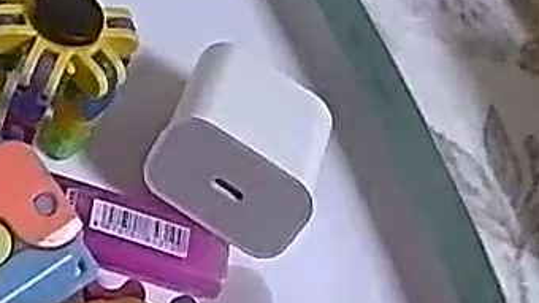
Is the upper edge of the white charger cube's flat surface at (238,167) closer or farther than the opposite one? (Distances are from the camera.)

Closer.

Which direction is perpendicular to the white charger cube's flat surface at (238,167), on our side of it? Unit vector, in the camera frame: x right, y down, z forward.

(-0.16, 0.50, -0.85)

